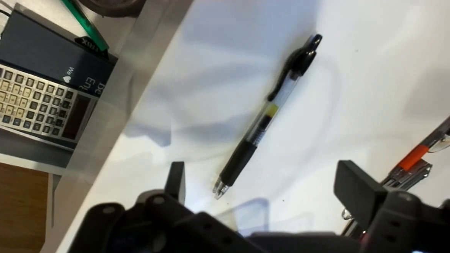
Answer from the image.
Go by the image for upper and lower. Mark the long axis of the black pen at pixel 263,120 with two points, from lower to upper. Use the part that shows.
215,198 and 316,32

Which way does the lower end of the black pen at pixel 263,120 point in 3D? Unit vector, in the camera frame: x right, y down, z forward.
(-0.49, 0.86, 0.15)

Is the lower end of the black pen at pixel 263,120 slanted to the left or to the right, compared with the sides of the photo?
To the left.

